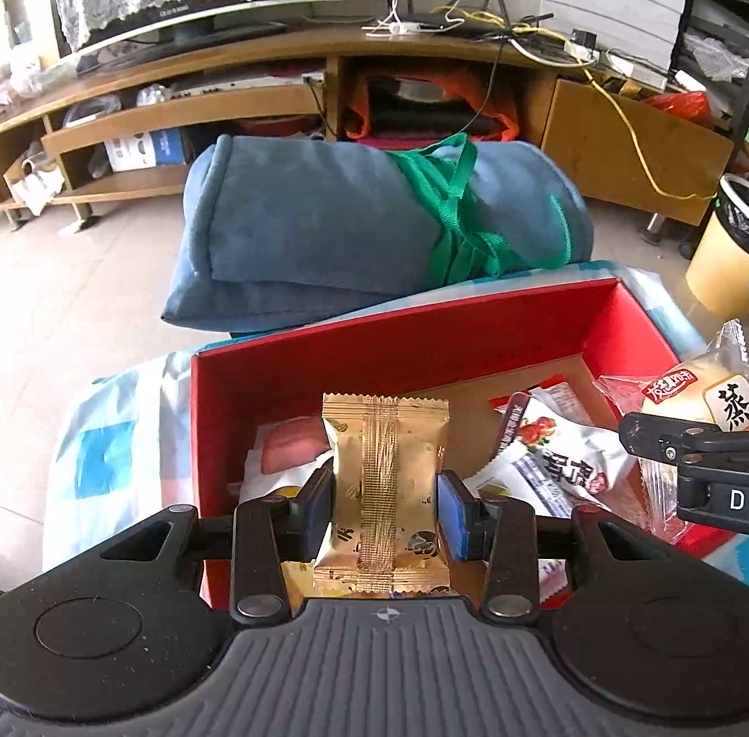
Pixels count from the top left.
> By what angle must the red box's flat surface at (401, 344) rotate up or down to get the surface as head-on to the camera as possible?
Turn it 43 degrees up.
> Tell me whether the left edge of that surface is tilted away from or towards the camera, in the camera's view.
Towards the camera.
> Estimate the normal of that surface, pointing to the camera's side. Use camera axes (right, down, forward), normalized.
x=0.24, y=0.69, z=-0.68
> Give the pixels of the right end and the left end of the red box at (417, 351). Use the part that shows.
(667, 307) and (167, 401)
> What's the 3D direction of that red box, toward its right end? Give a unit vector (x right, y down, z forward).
x=0.97, y=-0.19, z=0.13
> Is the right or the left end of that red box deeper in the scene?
The right end.
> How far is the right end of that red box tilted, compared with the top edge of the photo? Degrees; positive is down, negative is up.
-11
